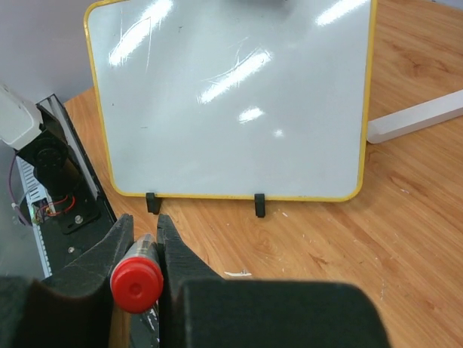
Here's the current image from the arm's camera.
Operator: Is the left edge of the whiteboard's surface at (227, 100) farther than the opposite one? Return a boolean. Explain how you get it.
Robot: Normal (right, down, forward): x=-0.14, y=0.31, z=-0.94
Result: True
